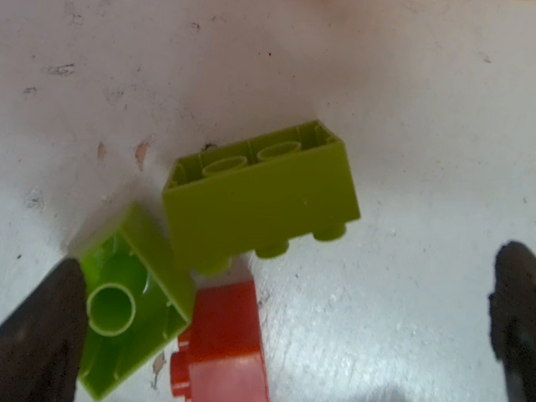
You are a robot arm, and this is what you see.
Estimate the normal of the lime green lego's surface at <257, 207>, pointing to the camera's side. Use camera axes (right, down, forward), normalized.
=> (0.09, 0.30, -0.95)
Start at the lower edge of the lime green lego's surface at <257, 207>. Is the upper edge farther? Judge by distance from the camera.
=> nope
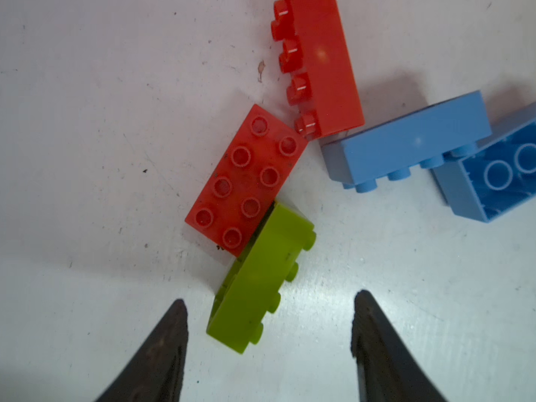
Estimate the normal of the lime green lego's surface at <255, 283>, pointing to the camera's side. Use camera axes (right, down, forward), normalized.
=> (0.04, 0.13, -0.99)
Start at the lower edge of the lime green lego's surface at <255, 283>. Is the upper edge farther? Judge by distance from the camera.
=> nope
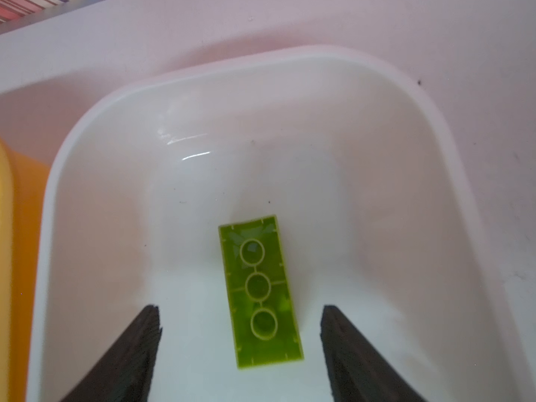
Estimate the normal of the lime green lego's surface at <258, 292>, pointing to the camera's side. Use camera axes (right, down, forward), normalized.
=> (-0.01, -0.15, -0.99)
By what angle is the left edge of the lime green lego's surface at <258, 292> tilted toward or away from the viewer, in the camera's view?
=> 3° away from the viewer
